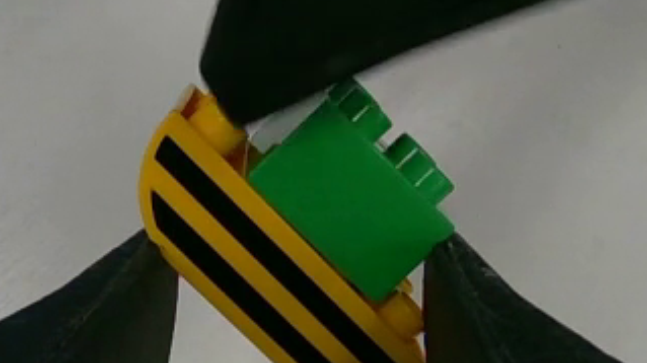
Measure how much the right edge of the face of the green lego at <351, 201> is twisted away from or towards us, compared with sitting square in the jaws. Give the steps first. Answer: Normal (right, down, forward): [0.03, 0.26, -0.96]
Line between the fingertips: [1.00, 0.00, 0.00]
Result: away by 2°
